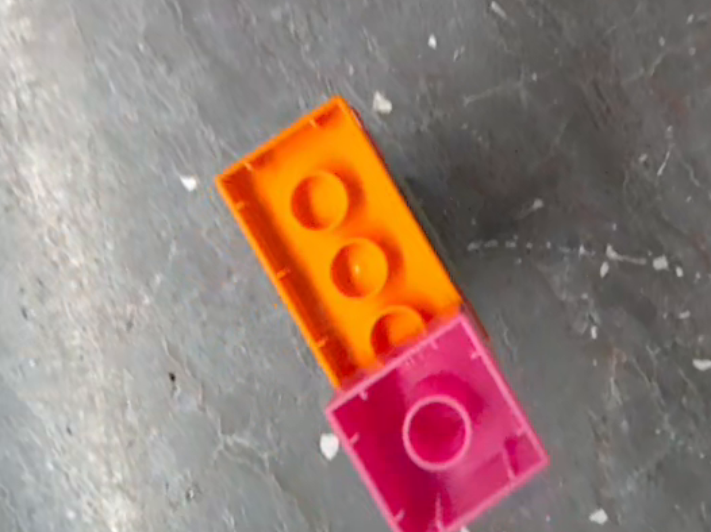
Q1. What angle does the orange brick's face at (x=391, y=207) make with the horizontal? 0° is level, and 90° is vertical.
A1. 5°

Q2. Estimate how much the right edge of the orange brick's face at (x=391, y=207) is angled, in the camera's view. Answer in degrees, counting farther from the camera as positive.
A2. -5

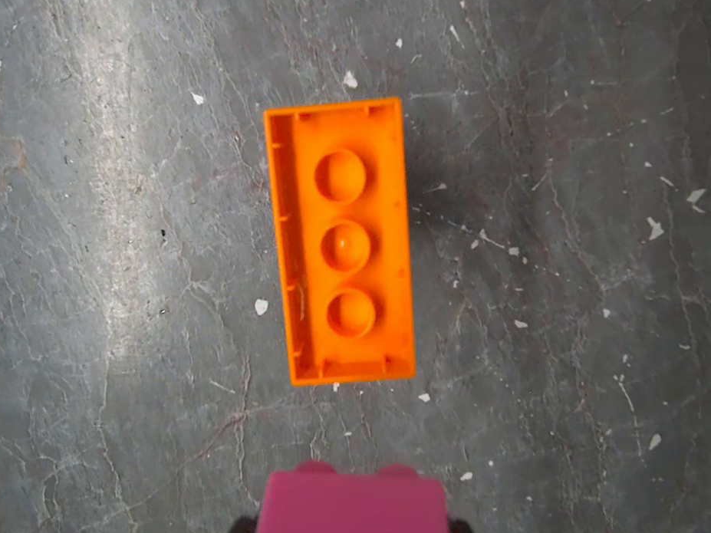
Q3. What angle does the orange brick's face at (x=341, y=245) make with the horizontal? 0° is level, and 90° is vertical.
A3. 4°

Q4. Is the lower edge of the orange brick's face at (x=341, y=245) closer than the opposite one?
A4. no

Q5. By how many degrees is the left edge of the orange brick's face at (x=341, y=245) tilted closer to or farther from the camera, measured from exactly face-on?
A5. 4° farther

